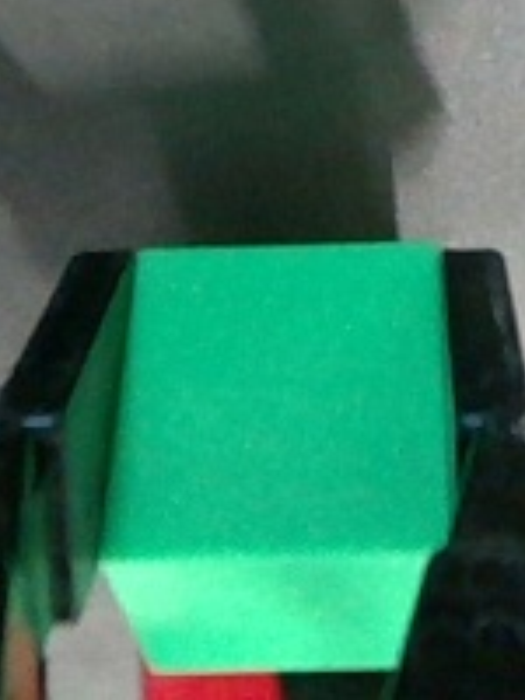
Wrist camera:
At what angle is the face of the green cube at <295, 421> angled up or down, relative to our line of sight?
up by 27°
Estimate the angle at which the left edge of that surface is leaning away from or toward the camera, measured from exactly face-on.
away by 3°
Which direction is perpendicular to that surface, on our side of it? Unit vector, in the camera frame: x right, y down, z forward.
x=-0.07, y=-0.50, z=-0.86
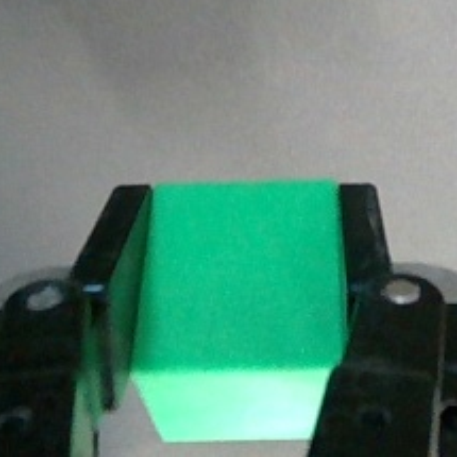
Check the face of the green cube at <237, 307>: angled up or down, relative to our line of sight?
up
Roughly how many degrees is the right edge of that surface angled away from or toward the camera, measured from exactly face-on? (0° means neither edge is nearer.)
toward by 3°
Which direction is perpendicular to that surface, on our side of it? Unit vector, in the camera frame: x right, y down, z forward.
x=-0.05, y=-0.32, z=-0.95
